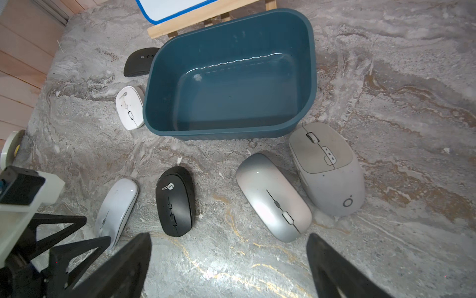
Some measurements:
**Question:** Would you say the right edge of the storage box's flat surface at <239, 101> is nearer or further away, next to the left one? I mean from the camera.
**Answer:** nearer

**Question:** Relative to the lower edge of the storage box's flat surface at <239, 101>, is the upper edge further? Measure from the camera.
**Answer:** yes

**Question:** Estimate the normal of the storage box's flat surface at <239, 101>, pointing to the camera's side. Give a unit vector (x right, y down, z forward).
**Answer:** x=-0.26, y=-0.23, z=-0.94

